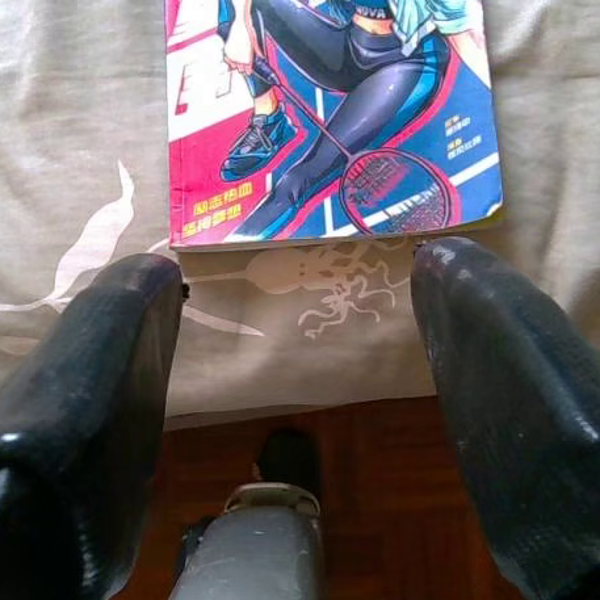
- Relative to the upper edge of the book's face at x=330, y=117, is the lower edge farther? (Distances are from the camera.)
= No
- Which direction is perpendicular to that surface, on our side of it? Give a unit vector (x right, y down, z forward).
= x=-0.10, y=-0.12, z=-0.99
